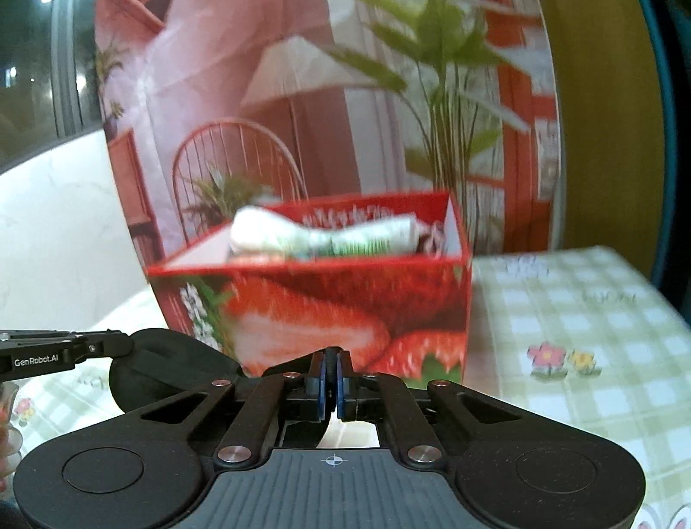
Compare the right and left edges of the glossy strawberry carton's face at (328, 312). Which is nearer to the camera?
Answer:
right
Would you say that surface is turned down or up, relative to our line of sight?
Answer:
down
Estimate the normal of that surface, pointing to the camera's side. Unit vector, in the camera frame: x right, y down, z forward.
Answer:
x=-0.26, y=0.41, z=-0.87
